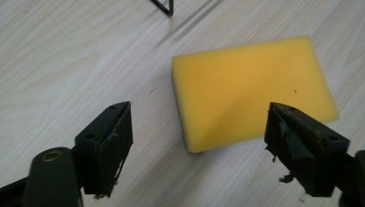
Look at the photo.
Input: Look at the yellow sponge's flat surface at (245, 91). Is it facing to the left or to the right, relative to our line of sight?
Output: to the right
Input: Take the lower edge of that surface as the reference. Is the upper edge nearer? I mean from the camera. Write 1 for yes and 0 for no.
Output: 0
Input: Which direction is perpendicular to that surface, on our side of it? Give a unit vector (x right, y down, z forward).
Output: [0.09, -0.18, -0.98]
